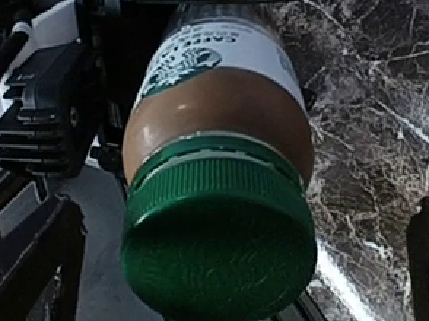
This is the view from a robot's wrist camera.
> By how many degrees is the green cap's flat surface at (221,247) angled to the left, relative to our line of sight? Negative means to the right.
2
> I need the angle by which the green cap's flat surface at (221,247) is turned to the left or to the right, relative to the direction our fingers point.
To the right by 2°
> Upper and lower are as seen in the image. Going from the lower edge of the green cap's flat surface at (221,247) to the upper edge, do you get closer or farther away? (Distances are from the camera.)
Closer
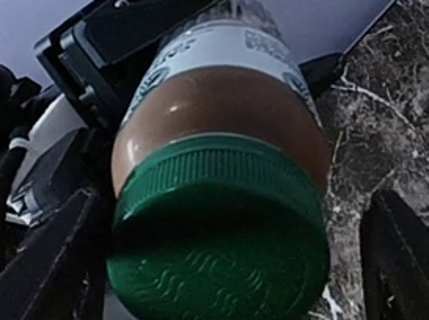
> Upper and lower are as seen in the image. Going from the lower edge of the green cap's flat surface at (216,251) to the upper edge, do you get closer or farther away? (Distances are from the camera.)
Closer
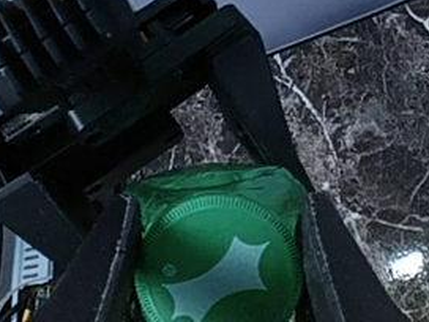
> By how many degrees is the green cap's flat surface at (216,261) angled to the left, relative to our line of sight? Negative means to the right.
-1
